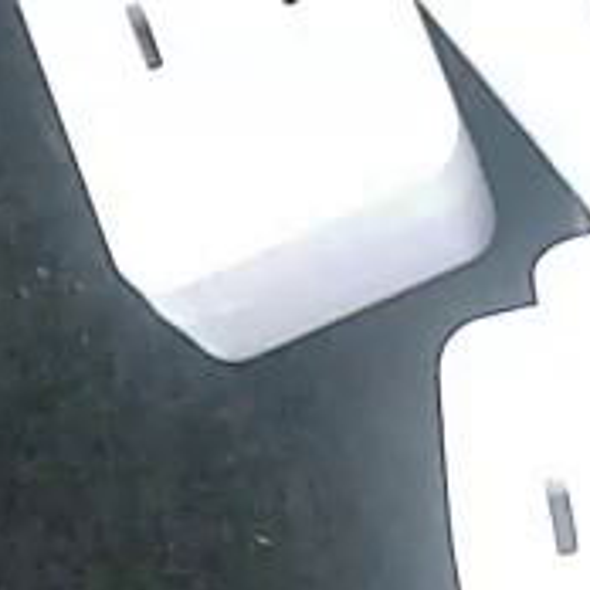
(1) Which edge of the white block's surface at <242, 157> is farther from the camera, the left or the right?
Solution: the left edge
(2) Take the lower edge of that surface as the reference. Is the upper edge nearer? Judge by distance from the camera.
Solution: no
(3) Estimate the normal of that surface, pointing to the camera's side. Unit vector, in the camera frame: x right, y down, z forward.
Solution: (-0.33, -0.33, -0.88)
